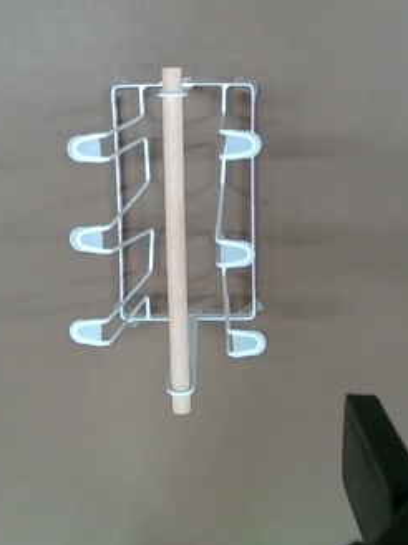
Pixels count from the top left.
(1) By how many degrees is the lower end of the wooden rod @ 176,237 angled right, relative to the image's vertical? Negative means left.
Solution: 2
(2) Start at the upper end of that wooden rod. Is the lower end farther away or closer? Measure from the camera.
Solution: Farther away
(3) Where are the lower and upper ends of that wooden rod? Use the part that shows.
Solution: 181,413 and 170,67
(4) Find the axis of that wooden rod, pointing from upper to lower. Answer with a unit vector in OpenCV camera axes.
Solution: (0.02, 0.95, 0.31)
